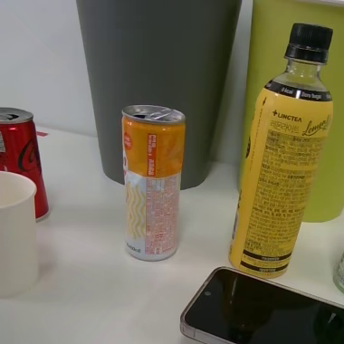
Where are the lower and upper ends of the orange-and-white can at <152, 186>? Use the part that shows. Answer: <152, 260> and <152, 105>
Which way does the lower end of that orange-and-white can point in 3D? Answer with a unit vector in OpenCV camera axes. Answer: x=-0.05, y=0.94, z=0.34
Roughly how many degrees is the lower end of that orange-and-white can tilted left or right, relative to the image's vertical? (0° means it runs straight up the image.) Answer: 0°
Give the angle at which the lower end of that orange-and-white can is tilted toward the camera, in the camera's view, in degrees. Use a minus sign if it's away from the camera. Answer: -23
